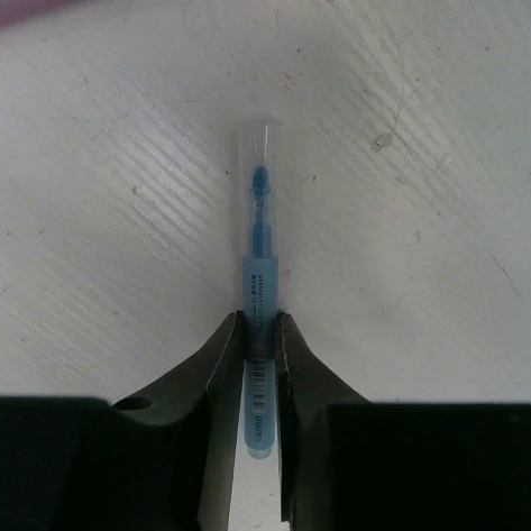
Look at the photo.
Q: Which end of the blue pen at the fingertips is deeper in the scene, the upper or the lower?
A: Lower
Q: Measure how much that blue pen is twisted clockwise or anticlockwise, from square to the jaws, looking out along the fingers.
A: 1° clockwise
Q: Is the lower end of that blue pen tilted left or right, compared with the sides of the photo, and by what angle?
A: 0°
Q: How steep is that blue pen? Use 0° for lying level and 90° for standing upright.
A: 6°
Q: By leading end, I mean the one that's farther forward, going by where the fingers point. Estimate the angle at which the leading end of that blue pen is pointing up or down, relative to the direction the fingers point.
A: 57° up
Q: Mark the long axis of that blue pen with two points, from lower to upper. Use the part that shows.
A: [259, 457] and [261, 119]
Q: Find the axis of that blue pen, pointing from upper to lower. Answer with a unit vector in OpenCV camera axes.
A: [-0.01, 0.96, 0.29]
